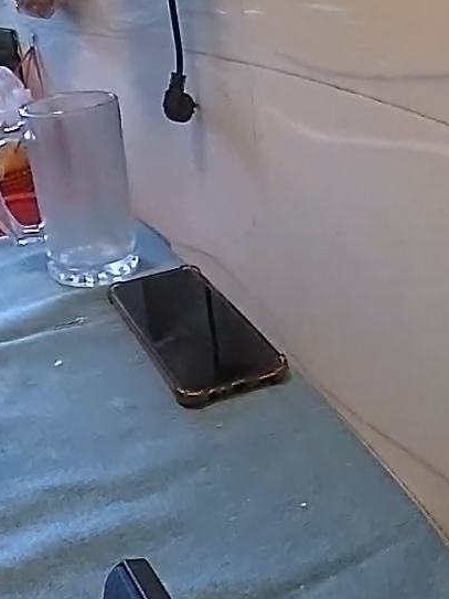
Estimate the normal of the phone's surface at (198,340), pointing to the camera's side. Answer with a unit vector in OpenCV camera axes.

x=-0.02, y=-0.87, z=-0.50

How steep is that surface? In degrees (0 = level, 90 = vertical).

3°.

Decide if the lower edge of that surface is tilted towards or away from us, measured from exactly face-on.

Towards.

